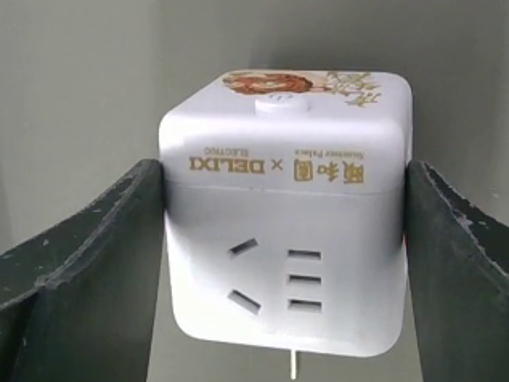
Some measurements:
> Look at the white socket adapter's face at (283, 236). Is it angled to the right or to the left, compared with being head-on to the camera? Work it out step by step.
Normal (right, down, forward): x=-0.26, y=0.38, z=-0.89
Result: Left.
